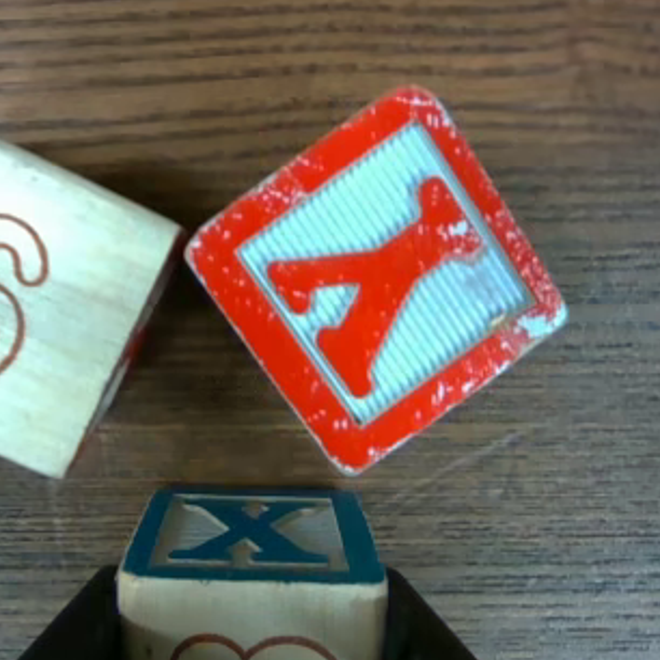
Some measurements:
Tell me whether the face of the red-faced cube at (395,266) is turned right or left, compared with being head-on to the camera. Right.
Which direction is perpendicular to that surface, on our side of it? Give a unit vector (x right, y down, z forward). x=0.16, y=0.10, z=-0.98
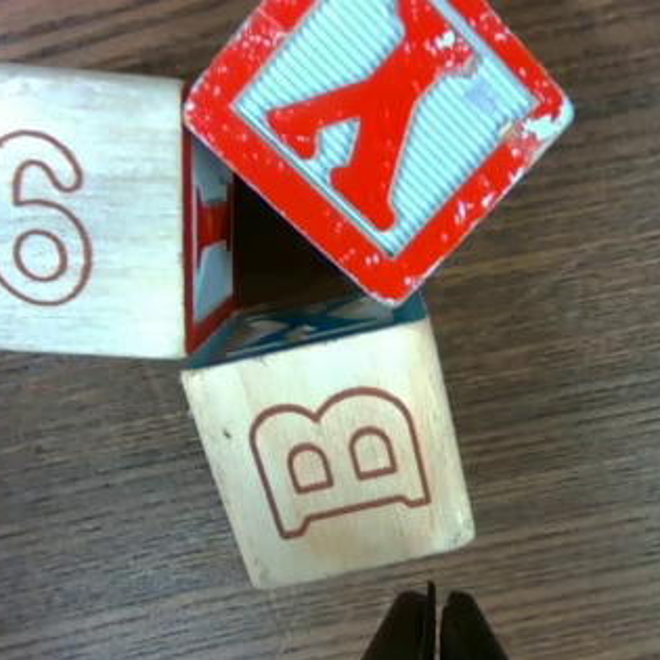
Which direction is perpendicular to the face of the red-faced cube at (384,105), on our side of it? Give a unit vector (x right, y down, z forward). x=-0.06, y=0.21, z=-0.97
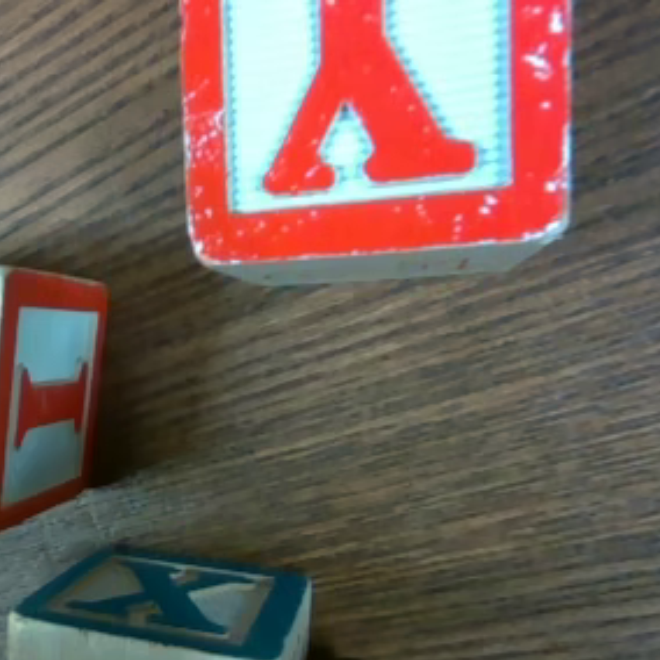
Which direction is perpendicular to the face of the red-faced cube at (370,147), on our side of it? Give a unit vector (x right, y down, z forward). x=-0.12, y=-0.02, z=-0.99
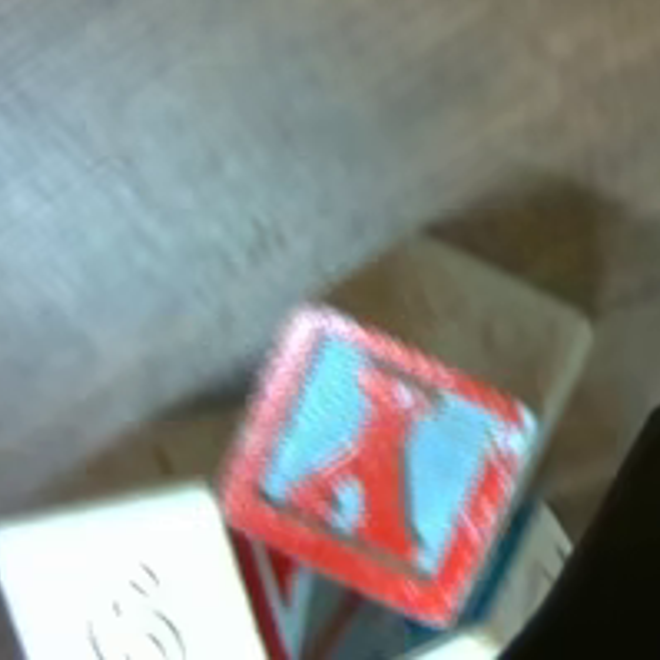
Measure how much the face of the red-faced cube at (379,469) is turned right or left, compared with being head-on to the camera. 24° left.
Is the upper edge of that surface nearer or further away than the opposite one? Nearer.
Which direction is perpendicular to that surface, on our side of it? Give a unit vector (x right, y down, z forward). x=-0.42, y=0.32, z=-0.85
